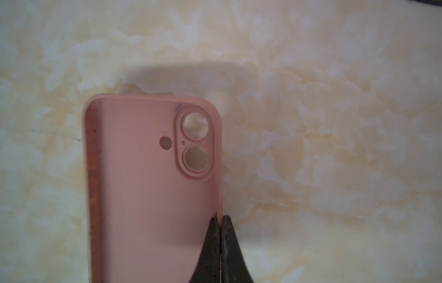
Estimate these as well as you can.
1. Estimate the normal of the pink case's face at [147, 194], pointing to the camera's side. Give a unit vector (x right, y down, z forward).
[-0.01, 0.08, -1.00]
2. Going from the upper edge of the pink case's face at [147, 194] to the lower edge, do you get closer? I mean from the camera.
No
